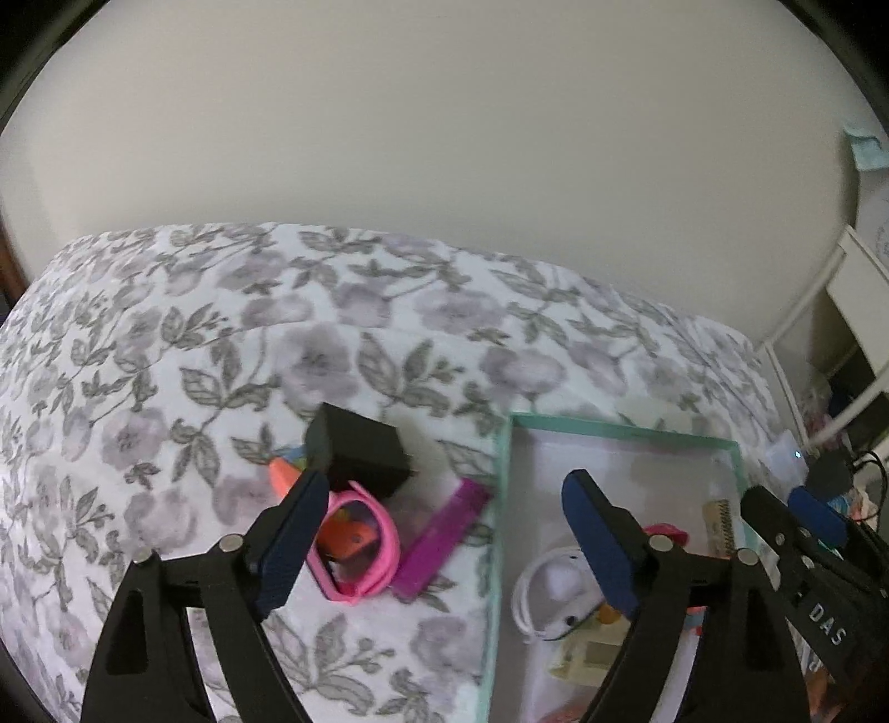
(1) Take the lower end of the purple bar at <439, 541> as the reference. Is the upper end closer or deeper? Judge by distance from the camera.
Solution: Deeper
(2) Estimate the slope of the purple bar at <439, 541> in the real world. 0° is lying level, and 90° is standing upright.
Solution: 0°
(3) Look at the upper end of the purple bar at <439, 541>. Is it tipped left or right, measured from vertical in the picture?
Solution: Right
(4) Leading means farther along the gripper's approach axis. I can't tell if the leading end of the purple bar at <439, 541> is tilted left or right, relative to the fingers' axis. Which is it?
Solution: Right
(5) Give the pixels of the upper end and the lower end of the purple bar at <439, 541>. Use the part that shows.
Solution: <479, 481> and <398, 598>
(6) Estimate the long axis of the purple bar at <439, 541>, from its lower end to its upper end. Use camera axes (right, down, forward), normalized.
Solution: (0.54, -0.62, 0.57)
